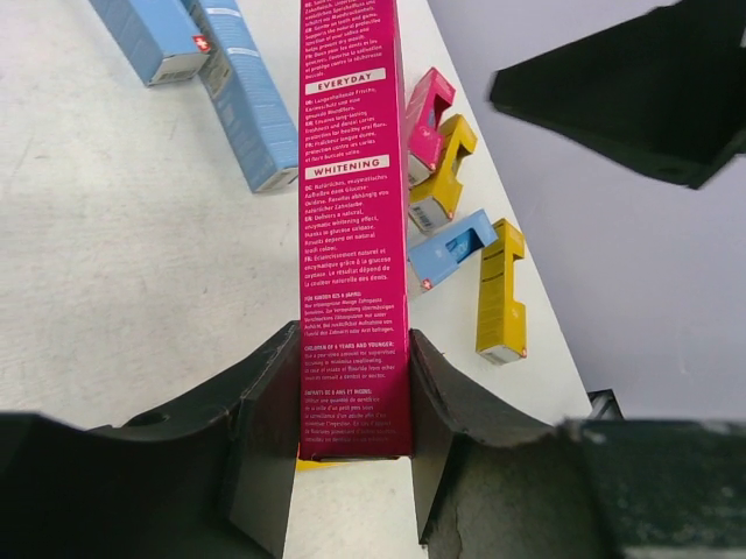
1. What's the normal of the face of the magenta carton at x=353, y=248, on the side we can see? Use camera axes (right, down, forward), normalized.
[-0.21, -0.22, -0.95]
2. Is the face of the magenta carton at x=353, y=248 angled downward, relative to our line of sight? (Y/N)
N
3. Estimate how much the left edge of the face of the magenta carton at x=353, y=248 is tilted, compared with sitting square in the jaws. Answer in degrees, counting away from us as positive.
12
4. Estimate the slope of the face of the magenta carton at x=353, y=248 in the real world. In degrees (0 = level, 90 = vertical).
56 degrees
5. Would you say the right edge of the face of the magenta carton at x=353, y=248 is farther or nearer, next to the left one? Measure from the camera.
Nearer
